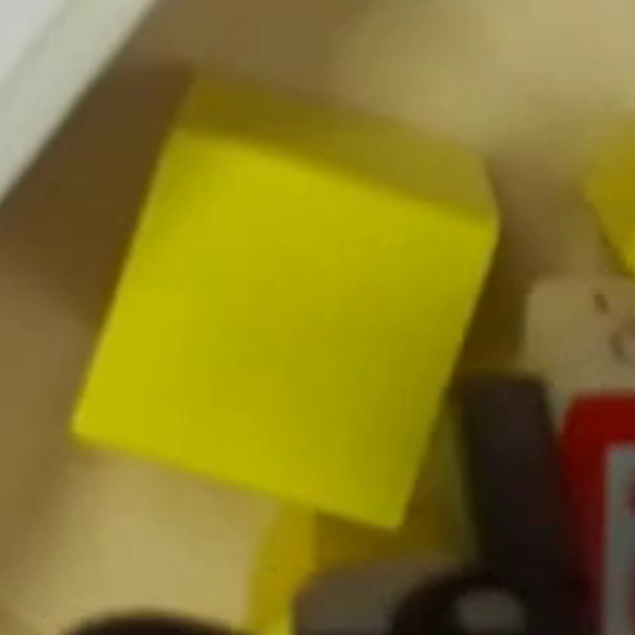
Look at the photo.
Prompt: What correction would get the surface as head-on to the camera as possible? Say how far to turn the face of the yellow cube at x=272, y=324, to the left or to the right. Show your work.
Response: Normal (right, down, forward): [-0.03, 0.35, -0.94]
Result: Turn it to the right by 3 degrees

